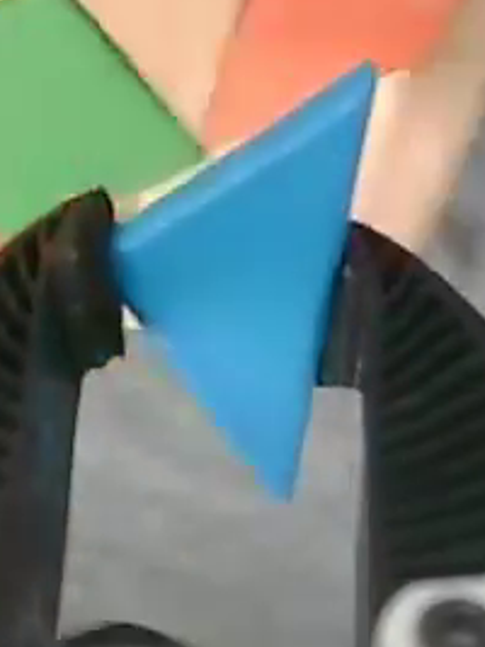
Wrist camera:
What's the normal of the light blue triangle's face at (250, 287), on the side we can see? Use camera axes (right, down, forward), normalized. [-0.02, 0.54, -0.84]
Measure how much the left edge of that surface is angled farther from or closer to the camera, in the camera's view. Farther from the camera by 1°
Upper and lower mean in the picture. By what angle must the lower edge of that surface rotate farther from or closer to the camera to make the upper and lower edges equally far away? Turn it closer to the camera by 31°
